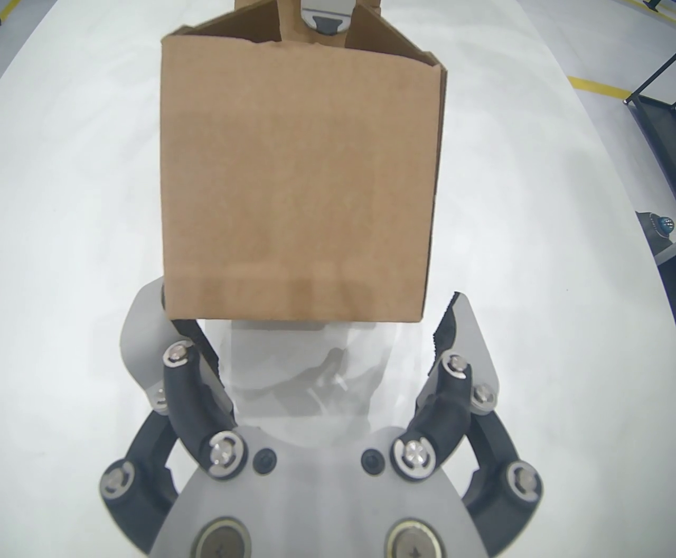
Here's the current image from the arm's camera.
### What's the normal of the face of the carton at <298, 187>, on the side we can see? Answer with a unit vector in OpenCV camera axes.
x=0.16, y=0.14, z=-0.98

